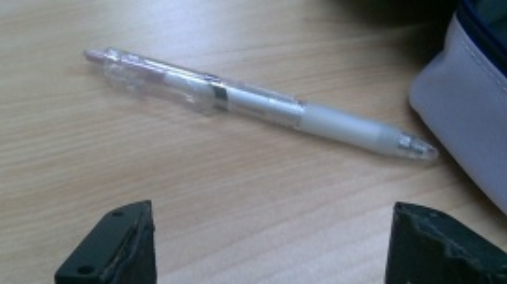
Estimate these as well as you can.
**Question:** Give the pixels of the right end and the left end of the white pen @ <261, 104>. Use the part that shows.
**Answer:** <437, 153> and <84, 57>

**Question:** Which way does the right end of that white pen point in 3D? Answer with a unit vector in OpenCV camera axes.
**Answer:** (0.96, 0.27, -0.11)

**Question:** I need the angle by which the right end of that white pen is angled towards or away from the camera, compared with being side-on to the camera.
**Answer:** 7 degrees towards

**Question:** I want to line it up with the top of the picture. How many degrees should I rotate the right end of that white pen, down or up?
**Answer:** turn it 15 degrees up

